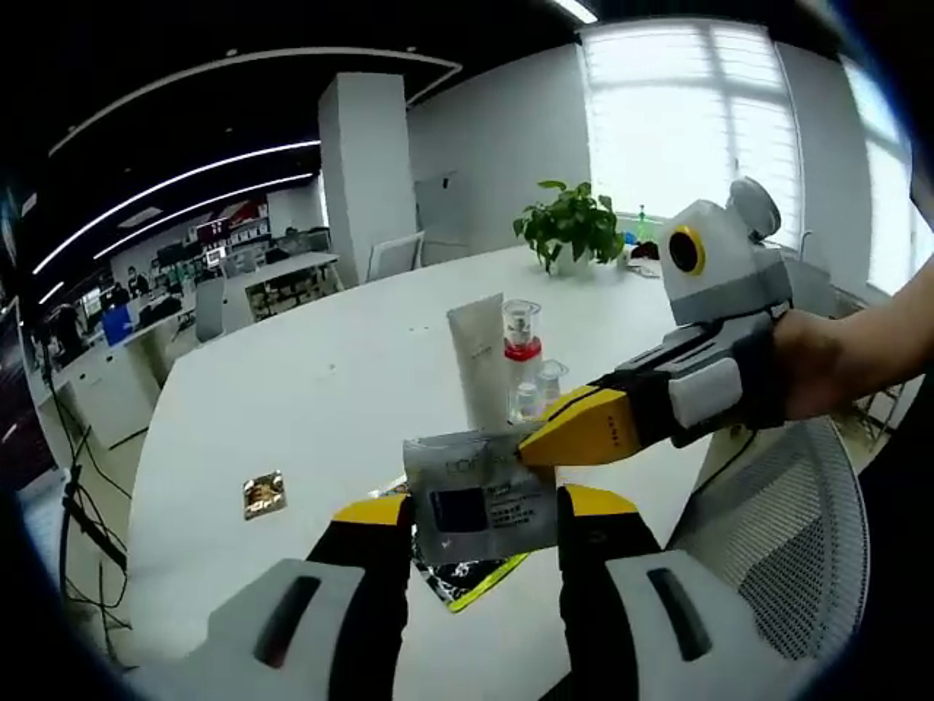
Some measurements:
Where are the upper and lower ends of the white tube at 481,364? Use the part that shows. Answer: 472,297 and 491,431
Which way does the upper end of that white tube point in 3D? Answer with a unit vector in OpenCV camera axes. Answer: x=-0.14, y=-0.90, z=-0.42
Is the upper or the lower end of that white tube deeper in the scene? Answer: Lower.
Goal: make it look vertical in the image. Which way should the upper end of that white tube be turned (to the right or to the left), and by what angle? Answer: Turn it 8 degrees right.
